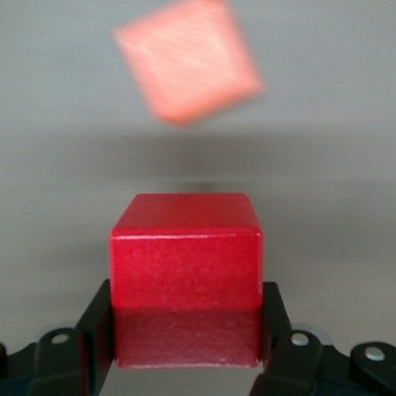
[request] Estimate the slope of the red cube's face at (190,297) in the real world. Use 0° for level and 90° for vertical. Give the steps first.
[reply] Normal (right, down, forward): x=-0.04, y=0.19, z=-0.98
Up: x=0.03, y=0.25, z=-0.97
Result: 5°.
